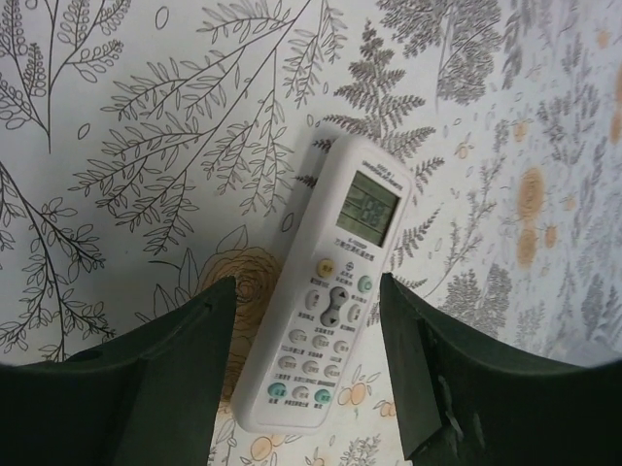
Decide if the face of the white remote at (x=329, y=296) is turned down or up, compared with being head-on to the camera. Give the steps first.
Normal (right, down, forward): [0.55, 0.14, -0.83]
Result: down
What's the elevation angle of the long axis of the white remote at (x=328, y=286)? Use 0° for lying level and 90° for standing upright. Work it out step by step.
Ends: upper (x=379, y=143); lower (x=272, y=441)
Axis, lower to upper (right, down, forward): [0.34, -0.94, 0.08]
Up: [0.56, 0.14, -0.82]
Result: 1°
